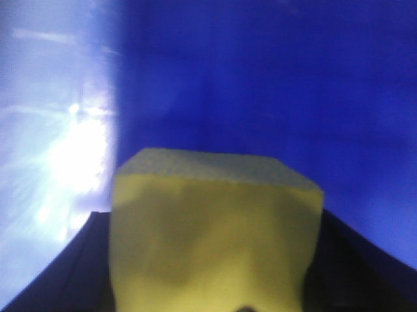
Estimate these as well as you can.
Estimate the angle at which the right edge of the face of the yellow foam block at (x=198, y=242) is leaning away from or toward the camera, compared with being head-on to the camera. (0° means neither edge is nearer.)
0 degrees
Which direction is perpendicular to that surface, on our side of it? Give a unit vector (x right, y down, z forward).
(0.04, -0.03, -1.00)
